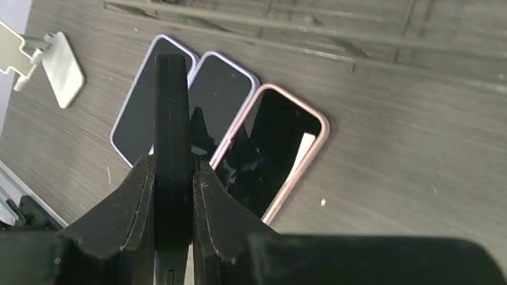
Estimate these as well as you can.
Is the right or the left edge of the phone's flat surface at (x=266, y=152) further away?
left
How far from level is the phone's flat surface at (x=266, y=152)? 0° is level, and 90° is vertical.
1 deg
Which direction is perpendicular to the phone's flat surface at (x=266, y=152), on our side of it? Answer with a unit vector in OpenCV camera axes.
(-0.52, -0.04, -0.85)
